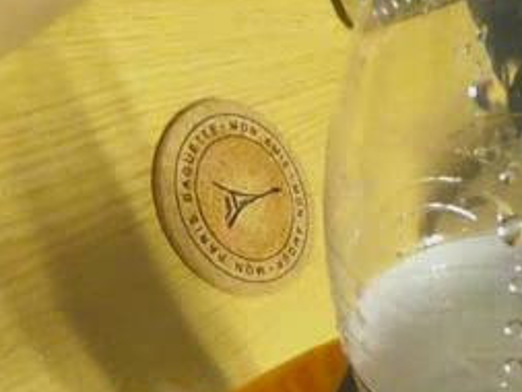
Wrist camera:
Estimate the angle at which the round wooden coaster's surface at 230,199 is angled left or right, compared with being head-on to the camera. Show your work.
Normal (right, down, forward): x=0.67, y=-0.20, z=-0.71
Result: Right by 41°
